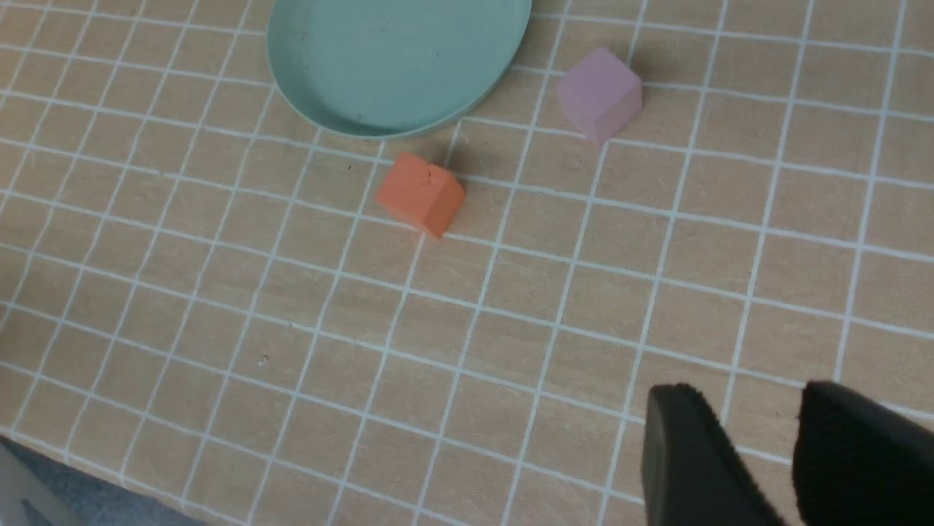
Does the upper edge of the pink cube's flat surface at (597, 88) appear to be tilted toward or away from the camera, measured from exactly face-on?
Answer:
away from the camera
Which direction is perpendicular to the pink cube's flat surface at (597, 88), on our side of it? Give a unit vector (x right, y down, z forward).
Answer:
[-0.25, -0.29, -0.92]
